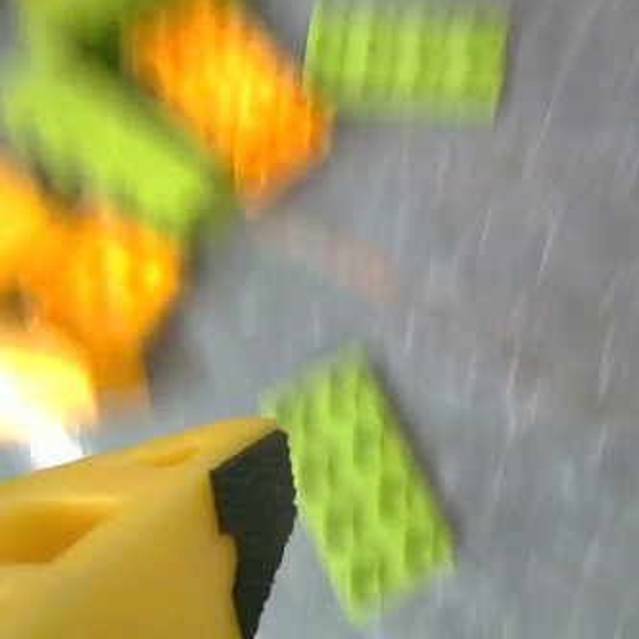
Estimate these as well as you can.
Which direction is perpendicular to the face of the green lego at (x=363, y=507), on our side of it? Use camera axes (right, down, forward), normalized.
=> [-0.20, -0.11, -0.97]
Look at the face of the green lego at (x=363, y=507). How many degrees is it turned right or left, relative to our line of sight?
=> 8° left
